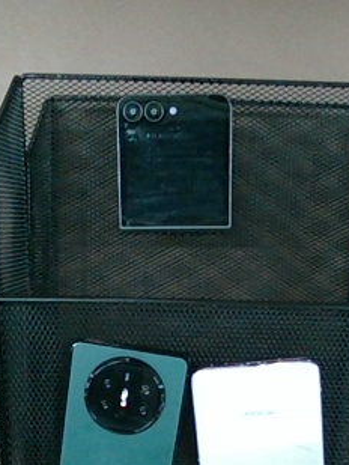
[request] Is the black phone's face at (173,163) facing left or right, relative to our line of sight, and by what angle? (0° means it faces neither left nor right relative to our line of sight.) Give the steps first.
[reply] Normal (right, down, forward): x=0.04, y=0.32, z=-0.95
Result: right by 2 deg
